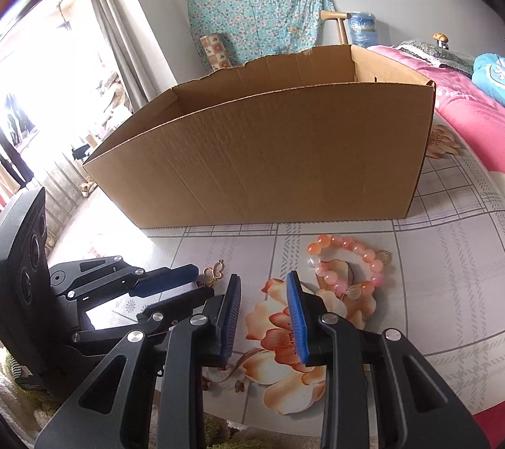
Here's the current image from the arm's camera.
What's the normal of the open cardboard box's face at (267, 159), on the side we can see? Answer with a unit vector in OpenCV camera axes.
[-0.18, 0.82, -0.54]
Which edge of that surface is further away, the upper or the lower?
The lower edge.
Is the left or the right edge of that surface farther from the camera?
The left edge.
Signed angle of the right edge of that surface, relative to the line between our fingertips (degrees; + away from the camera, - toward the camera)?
-9
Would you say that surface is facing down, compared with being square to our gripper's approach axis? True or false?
True.
